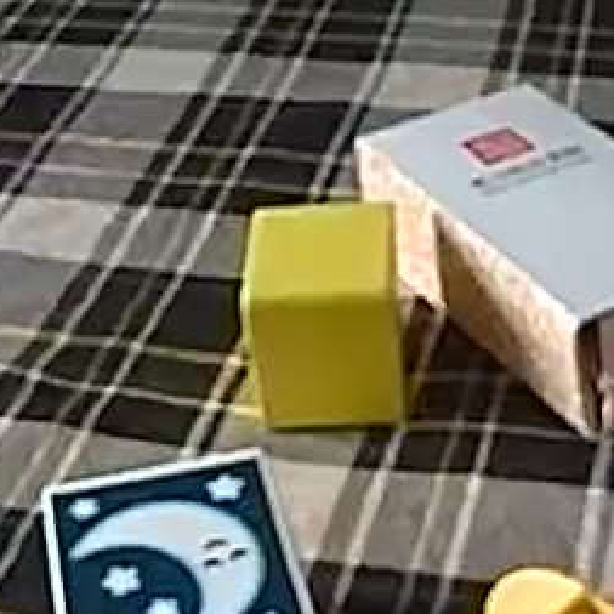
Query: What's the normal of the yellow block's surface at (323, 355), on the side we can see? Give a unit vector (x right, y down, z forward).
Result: (-0.06, 0.54, -0.84)
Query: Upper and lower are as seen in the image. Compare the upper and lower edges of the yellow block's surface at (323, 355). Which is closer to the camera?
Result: The upper edge
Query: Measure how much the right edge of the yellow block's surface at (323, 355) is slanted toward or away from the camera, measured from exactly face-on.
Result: 4 deg toward the camera
